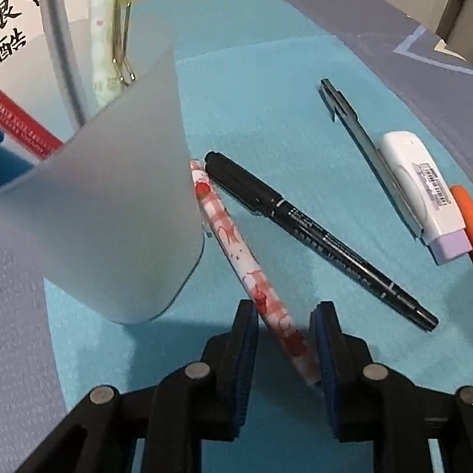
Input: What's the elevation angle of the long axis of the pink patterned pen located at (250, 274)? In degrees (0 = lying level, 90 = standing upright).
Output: 1°.
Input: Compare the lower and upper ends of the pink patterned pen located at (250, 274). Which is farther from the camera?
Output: The upper end.
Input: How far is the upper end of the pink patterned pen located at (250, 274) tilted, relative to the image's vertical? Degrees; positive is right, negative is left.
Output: -31
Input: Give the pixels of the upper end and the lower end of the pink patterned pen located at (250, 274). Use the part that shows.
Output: (187, 162) and (319, 383)
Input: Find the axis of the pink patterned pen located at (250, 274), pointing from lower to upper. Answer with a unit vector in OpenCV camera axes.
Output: (-0.46, -0.78, 0.42)
